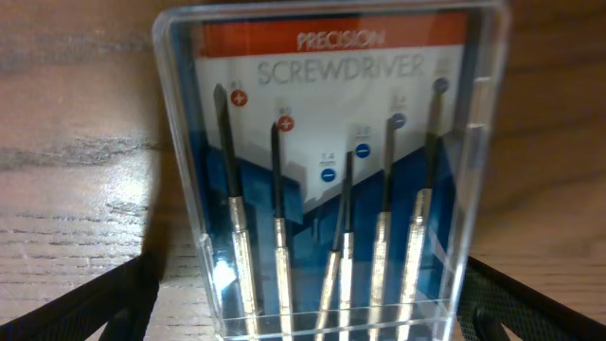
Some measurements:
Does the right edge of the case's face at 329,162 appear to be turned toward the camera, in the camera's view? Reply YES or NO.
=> NO
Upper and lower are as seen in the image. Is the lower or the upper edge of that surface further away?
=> The lower edge
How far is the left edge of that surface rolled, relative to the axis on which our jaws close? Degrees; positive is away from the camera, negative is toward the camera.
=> -5
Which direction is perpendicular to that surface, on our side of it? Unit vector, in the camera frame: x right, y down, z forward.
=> (0.08, 0.31, -0.95)
